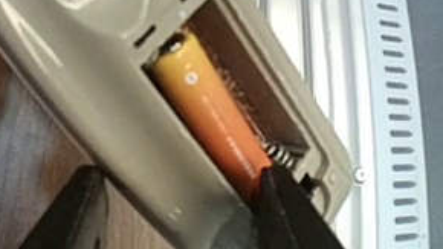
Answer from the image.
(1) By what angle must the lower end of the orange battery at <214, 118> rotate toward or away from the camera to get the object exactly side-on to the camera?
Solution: turn it 26 degrees toward the camera
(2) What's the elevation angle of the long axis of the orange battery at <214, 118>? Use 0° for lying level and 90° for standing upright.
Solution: 23 degrees
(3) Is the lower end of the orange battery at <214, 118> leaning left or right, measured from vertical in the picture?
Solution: right
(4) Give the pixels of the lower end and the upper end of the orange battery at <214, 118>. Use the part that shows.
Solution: <263, 193> and <166, 42>
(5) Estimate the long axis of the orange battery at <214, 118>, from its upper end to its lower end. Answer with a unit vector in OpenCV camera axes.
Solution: [0.48, 0.76, 0.43]
